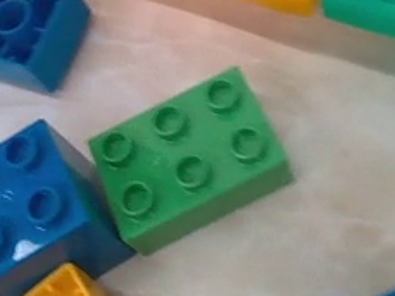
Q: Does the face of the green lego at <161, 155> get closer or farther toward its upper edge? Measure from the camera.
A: Farther.
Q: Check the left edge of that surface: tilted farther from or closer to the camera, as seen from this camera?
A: Farther from the camera.
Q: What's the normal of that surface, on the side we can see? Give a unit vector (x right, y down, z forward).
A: (-0.21, -0.32, -0.92)
